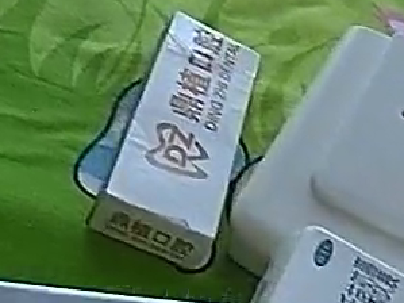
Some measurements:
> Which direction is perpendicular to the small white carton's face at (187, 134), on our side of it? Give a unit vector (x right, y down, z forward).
x=0.36, y=-0.61, z=-0.71
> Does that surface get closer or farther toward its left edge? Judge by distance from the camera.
Closer.
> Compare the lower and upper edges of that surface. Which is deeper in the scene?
The upper edge.
